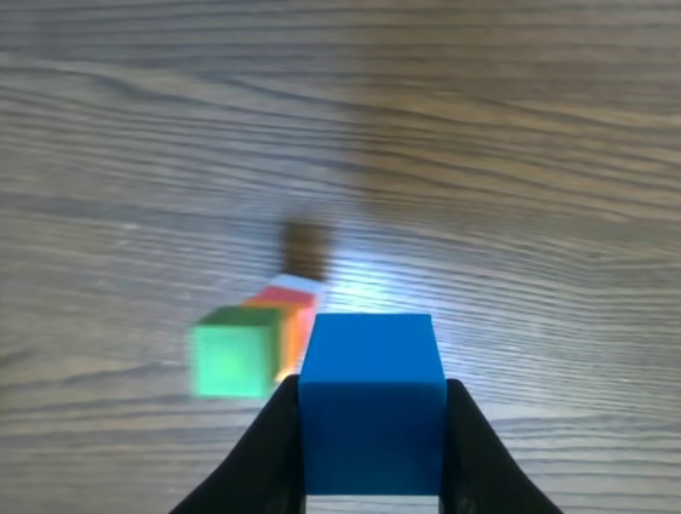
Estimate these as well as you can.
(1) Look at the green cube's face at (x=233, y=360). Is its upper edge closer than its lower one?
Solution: yes
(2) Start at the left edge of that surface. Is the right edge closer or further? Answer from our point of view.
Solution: closer
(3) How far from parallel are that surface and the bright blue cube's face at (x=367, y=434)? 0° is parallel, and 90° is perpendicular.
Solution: 4 degrees
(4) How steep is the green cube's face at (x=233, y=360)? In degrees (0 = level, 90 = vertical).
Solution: 2 degrees
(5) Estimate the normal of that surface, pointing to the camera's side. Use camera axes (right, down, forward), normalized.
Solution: (-0.09, 0.14, -0.99)
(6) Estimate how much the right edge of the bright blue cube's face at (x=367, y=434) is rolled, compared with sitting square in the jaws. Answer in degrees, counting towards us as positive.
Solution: -5
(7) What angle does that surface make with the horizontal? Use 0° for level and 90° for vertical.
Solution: 4 degrees
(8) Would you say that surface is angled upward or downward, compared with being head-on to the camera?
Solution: down
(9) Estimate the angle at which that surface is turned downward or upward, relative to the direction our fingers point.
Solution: up by 22 degrees
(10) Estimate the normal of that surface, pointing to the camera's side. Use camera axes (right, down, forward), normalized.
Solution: (-0.06, 0.20, -0.98)
